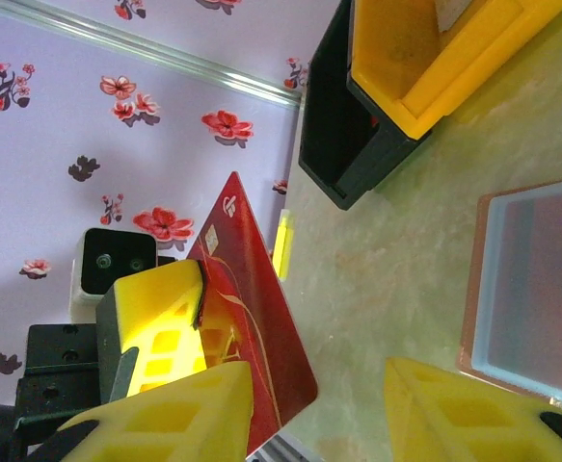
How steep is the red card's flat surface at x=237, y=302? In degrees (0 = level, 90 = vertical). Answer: 20 degrees
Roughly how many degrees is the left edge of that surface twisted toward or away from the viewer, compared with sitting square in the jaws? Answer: 51 degrees away from the viewer
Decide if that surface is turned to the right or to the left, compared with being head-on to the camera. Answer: To the left
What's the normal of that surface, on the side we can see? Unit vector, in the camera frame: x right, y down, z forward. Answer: x=-0.84, y=-0.11, z=-0.53
